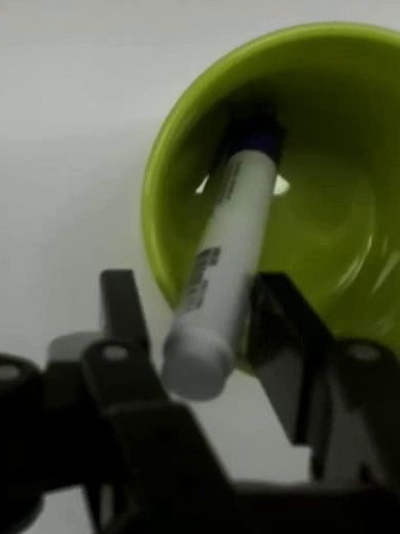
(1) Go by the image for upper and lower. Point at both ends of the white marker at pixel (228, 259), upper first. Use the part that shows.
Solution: (265, 117) and (191, 399)
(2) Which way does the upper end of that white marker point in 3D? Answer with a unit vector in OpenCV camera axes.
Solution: [0.17, -0.56, 0.81]
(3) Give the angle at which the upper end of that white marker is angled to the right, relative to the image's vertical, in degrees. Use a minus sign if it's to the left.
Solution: 15
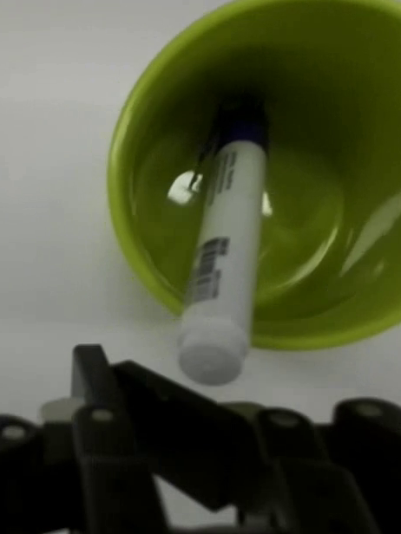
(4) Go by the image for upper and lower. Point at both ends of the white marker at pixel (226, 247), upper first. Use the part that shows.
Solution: (246, 102) and (207, 384)
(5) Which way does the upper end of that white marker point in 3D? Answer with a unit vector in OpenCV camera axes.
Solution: [0.10, -0.63, 0.77]
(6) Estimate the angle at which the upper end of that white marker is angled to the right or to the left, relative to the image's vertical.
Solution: 8° right.
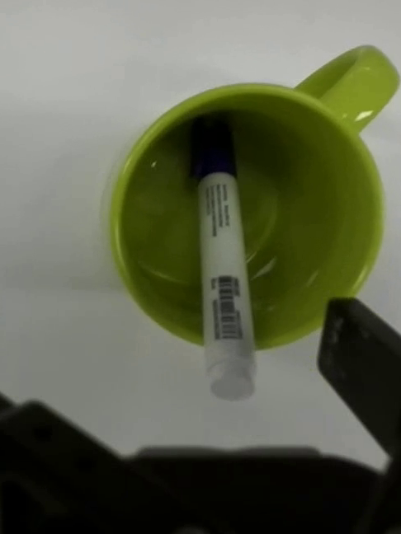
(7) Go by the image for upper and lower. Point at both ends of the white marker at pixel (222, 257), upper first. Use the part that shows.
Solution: (211, 116) and (233, 400)
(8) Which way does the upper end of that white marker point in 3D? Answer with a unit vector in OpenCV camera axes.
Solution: [-0.03, -0.71, 0.70]
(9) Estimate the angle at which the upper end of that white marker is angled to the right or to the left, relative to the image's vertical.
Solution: 5° left.
